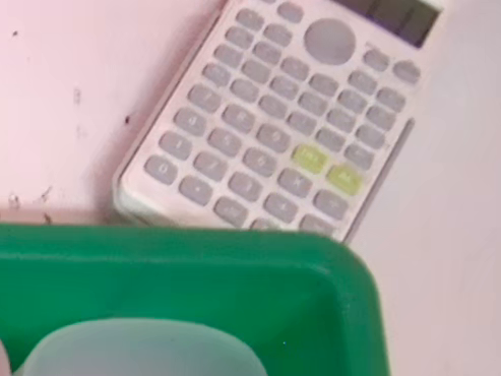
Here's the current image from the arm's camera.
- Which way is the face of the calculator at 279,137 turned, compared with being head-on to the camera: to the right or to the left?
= To the right
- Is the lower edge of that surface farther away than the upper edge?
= No
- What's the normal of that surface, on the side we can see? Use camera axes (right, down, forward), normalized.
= [0.57, -0.55, -0.61]
